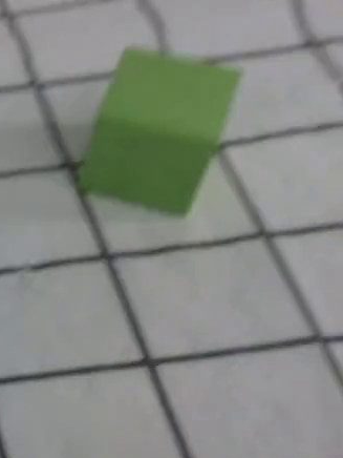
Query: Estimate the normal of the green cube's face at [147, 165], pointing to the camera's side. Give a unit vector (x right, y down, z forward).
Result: (-0.18, 0.70, -0.69)
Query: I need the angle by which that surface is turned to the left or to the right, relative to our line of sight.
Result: to the left by 14°
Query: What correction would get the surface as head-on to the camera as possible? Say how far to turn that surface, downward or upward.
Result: turn it upward by 42°
